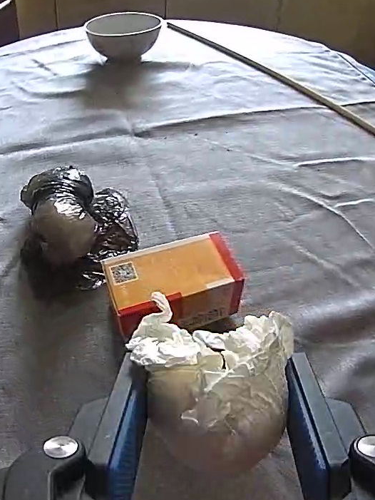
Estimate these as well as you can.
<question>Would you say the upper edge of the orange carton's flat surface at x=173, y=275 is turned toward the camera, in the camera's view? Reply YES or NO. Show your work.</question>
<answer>Normal (right, down, forward): [-0.02, -0.67, -0.74]
Result: NO</answer>
